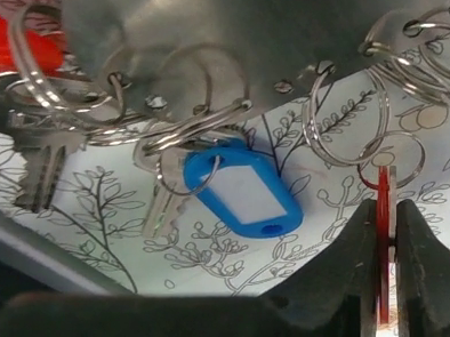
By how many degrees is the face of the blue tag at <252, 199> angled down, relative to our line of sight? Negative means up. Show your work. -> Normal (right, down, forward): [0.04, 0.80, -0.60]
Result: 57
